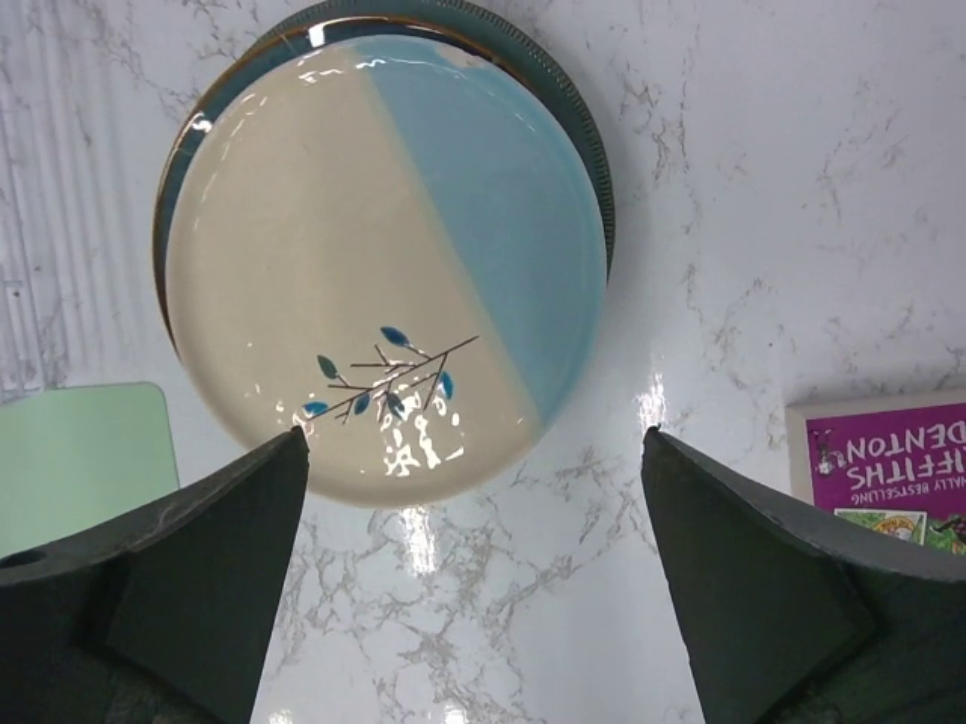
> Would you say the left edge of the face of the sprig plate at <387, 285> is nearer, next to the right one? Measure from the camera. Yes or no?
no
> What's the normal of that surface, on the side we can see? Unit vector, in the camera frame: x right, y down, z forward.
(-0.22, 0.07, -0.97)
